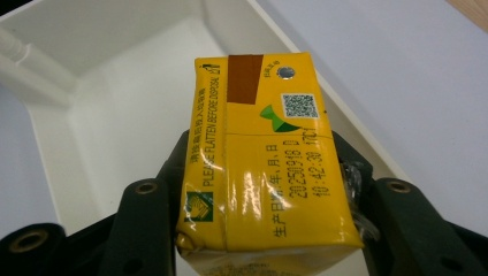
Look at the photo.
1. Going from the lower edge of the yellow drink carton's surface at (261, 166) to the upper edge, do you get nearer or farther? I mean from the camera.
farther
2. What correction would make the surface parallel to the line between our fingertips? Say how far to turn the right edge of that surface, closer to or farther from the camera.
turn it farther from the camera by 3°
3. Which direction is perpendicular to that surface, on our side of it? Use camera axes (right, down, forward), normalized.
x=-0.04, y=-0.47, z=-0.88
